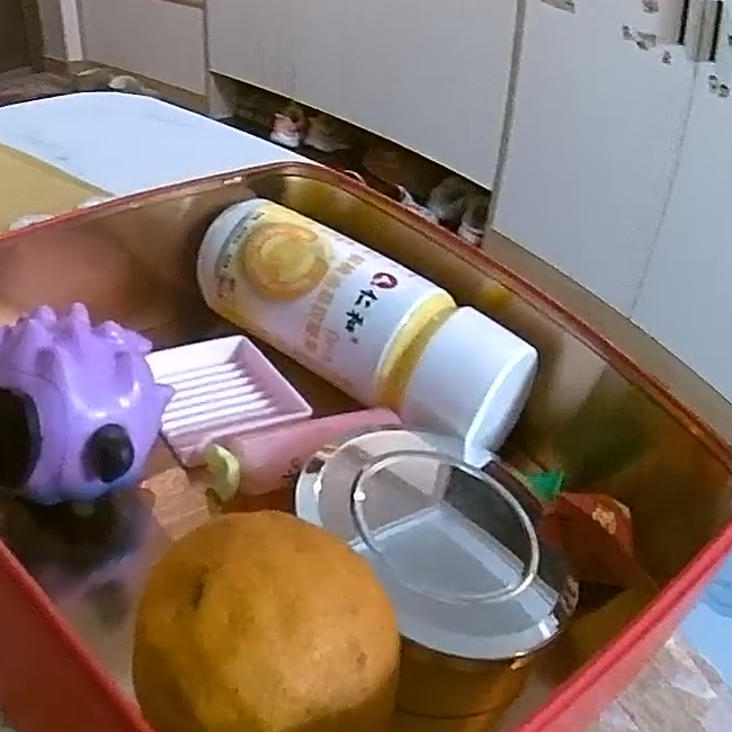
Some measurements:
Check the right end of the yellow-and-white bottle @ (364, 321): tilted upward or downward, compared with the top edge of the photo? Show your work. Ends: right (518, 417); left (201, 239)
Result: Down
